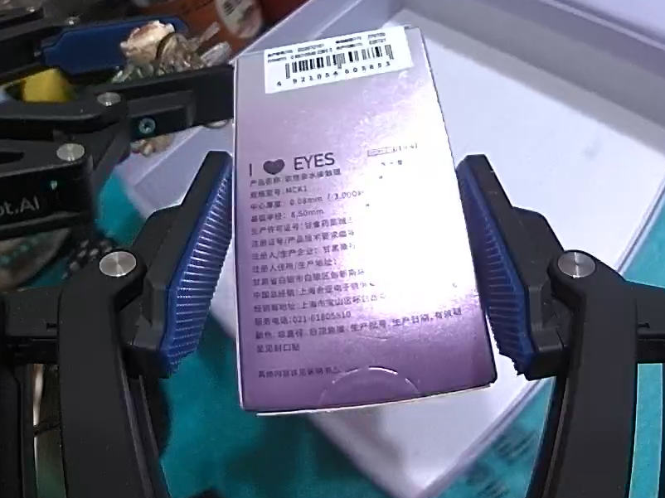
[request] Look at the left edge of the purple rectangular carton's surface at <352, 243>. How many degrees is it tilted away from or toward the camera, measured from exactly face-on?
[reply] 5 degrees away from the camera
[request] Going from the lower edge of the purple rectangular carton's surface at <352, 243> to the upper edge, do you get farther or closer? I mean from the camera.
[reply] farther
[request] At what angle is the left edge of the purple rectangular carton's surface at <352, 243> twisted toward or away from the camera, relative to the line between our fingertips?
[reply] 6 degrees away from the camera
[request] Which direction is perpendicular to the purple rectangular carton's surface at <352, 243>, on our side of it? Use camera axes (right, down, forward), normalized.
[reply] (-0.12, -0.24, -0.96)
